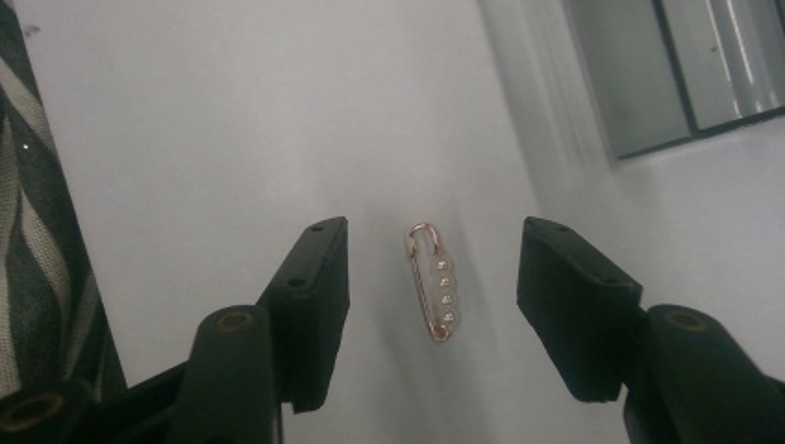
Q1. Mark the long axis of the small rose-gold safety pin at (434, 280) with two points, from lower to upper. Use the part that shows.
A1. (446, 340) and (422, 222)

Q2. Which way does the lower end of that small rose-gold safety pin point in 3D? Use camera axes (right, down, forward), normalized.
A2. (0.20, 0.98, -0.01)

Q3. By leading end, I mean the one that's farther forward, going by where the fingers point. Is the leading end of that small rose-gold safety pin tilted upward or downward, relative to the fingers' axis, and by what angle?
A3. 71° up

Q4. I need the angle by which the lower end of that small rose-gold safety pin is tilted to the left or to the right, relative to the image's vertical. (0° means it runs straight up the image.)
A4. 12° right

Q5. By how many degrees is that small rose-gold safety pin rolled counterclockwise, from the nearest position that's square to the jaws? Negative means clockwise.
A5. 12

